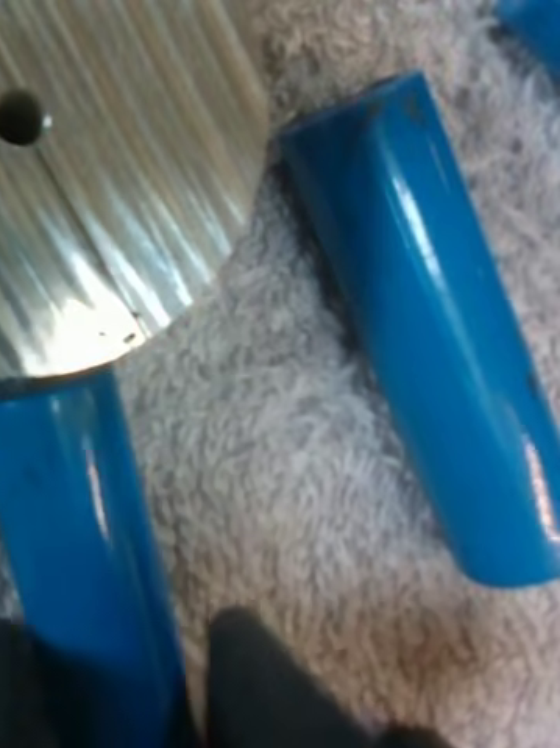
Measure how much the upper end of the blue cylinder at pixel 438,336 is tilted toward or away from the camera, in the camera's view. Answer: 17 degrees toward.
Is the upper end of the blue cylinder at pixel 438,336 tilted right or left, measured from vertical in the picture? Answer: Left.
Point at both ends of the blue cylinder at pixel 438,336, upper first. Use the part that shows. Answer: 352,96 and 529,584
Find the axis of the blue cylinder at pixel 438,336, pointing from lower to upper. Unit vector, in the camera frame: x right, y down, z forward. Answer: x=-0.35, y=-0.90, z=-0.25
